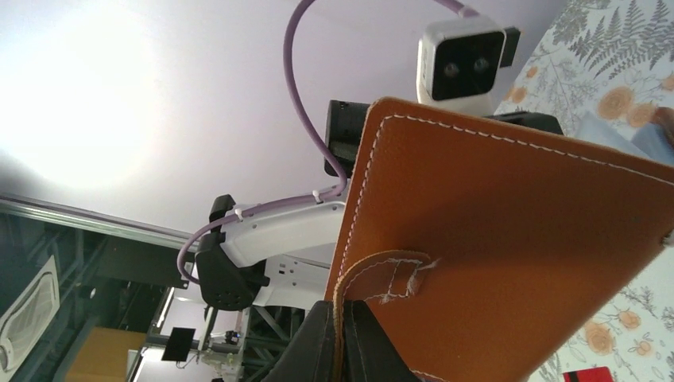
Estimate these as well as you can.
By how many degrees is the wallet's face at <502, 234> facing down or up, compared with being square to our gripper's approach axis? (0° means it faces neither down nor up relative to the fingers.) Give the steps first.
Normal (right, down, forward): x=-0.09, y=0.46, z=-0.88
Fingers: x=0.03, y=-0.42, z=0.91
Result: down by 3 deg
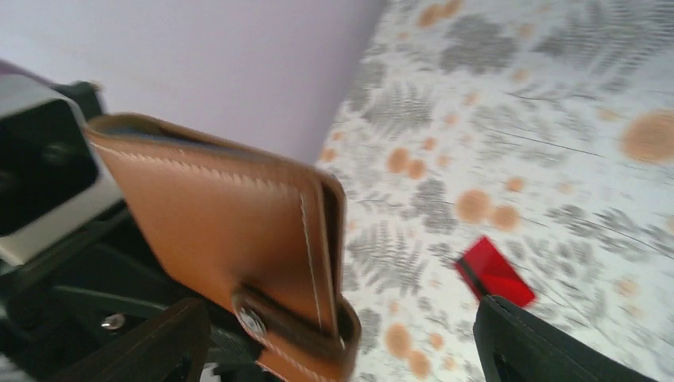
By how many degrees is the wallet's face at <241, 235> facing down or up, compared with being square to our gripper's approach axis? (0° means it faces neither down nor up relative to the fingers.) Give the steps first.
Normal (right, down, forward): x=-0.46, y=0.53, z=-0.72
Fingers: x=0.03, y=-0.42, z=0.91
Result: down by 10 deg
